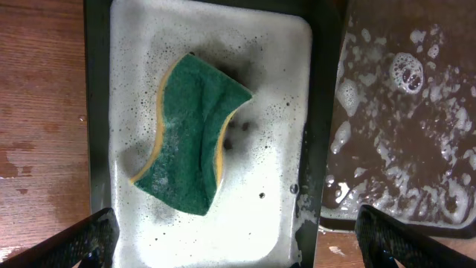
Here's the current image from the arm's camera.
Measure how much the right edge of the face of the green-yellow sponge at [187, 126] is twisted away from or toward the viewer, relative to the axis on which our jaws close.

away by 11°

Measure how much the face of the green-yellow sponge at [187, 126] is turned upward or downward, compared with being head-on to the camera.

down by 5°

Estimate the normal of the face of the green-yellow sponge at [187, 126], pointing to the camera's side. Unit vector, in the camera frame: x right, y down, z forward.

x=0.18, y=0.12, z=-0.98

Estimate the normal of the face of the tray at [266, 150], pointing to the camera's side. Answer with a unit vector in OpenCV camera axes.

x=0.23, y=0.14, z=-0.96

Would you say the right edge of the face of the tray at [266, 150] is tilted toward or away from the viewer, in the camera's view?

away

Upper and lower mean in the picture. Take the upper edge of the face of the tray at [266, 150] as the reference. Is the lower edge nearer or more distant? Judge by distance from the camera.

more distant

